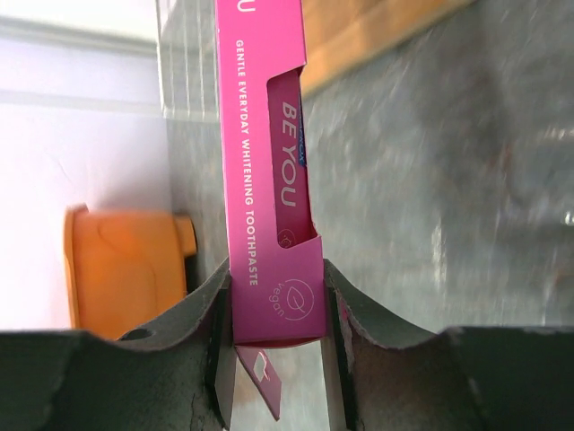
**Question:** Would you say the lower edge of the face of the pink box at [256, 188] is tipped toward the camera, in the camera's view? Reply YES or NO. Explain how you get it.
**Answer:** Normal (right, down, forward): (0.03, -0.12, -0.99)
Result: YES

